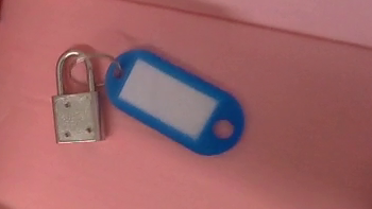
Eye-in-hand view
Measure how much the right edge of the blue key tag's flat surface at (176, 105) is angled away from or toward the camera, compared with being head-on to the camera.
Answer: 8 degrees toward the camera
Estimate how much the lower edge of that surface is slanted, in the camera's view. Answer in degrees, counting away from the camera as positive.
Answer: 3
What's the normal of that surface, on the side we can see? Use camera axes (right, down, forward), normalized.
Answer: (-0.12, 0.04, -0.99)
